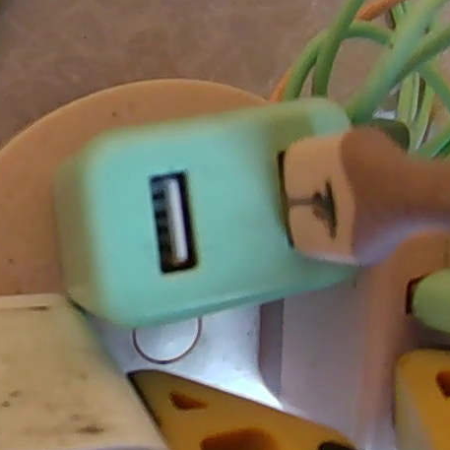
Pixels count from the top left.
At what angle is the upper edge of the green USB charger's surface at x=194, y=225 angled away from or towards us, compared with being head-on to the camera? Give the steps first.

Normal (right, down, forward): x=0.33, y=0.09, z=-0.94
Result: 5 degrees towards us

